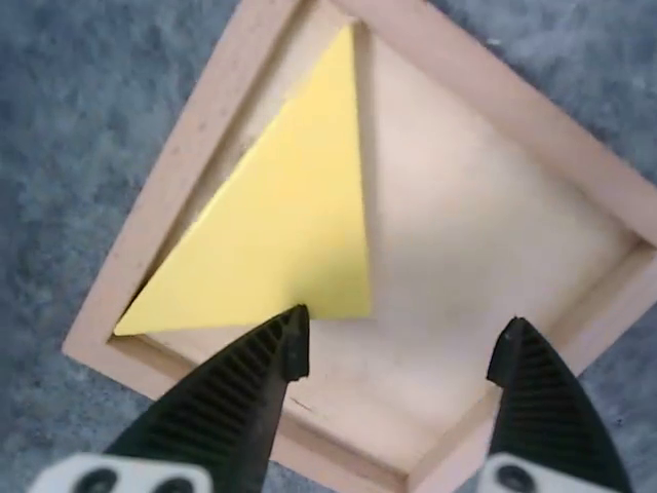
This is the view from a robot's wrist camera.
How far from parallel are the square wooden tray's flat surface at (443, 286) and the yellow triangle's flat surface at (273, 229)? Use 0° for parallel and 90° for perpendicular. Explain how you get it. Normal (right, down, forward): [-0.02, 0.37, -0.93]
Other normal: [-0.03, 0.35, -0.93]
Result: 1°.
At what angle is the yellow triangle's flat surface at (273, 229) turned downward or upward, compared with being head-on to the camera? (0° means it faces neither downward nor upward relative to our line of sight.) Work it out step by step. Normal (right, down, forward): [-0.03, 0.35, -0.93]
Result: 19° downward.
